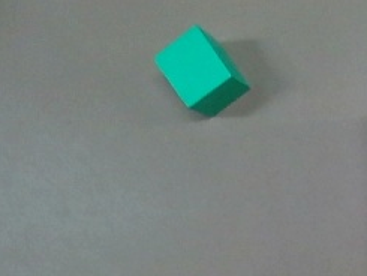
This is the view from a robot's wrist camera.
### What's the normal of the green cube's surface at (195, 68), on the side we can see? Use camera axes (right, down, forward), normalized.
[-0.40, -0.04, -0.92]

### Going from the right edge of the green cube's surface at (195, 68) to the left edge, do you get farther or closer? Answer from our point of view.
Farther.

